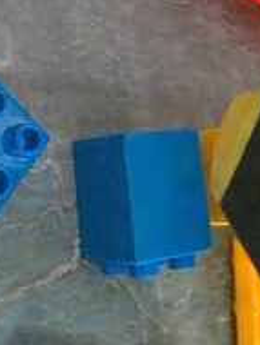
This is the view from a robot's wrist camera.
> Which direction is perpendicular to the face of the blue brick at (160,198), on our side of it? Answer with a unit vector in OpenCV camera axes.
[0.57, -0.04, -0.82]
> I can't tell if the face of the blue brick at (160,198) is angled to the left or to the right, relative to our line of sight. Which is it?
Right.
